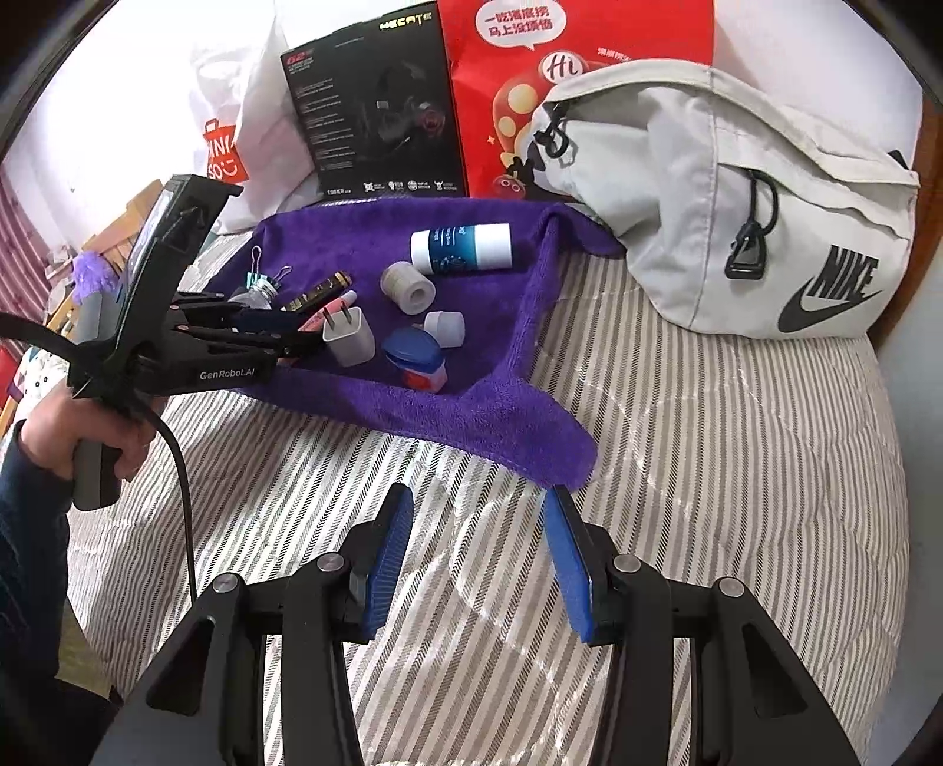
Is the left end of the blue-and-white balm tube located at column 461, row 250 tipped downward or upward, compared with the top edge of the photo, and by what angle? Downward by 7 deg
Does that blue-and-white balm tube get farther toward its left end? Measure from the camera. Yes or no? Yes
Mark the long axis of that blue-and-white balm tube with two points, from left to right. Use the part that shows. column 411, row 257 and column 511, row 244
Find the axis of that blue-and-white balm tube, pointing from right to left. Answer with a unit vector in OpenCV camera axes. [-0.98, 0.05, 0.21]
